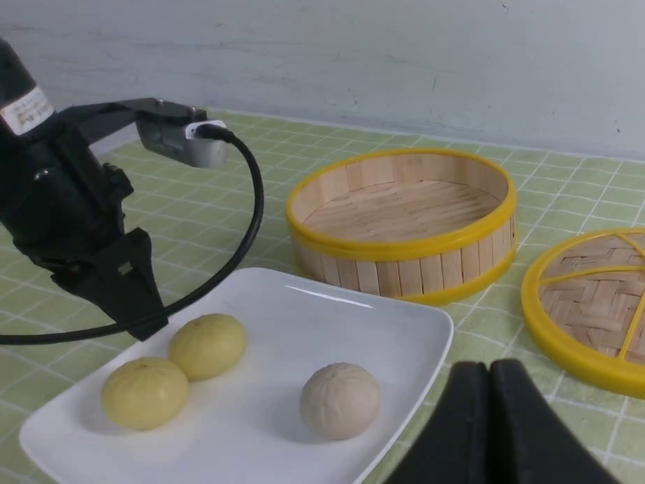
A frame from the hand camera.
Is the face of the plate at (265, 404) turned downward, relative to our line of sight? no
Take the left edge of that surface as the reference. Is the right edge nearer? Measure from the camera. yes
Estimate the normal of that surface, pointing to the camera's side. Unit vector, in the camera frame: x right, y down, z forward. x=-0.18, y=-0.85, z=-0.50
